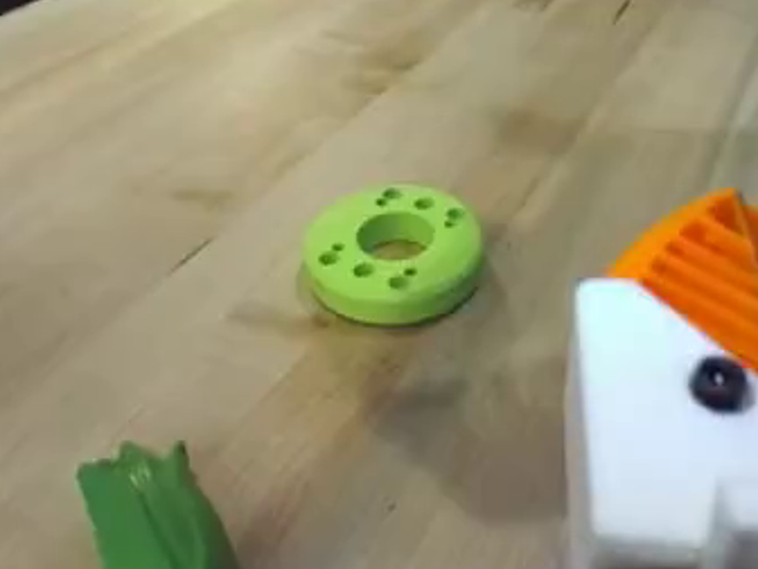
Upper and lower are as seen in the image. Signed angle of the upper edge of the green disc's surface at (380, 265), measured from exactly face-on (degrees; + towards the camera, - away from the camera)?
-47
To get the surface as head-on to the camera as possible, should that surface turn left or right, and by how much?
Turn it 6° right.
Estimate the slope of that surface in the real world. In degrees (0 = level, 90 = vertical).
1°.
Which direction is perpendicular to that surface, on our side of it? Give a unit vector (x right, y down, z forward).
x=-0.08, y=-0.72, z=-0.69
